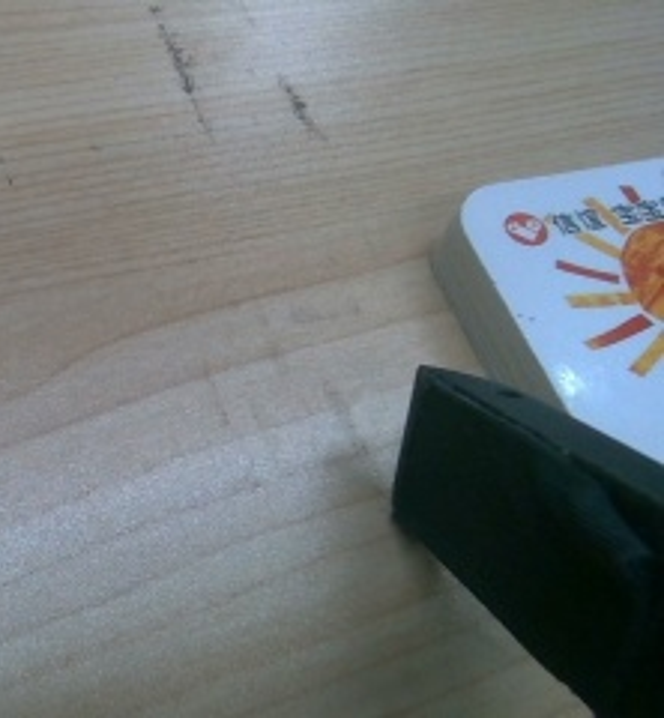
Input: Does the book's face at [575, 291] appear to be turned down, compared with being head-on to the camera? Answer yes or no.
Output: No
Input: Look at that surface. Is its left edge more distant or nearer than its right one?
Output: Nearer
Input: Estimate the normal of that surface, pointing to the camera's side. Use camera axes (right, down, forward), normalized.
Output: x=0.35, y=-0.45, z=-0.83
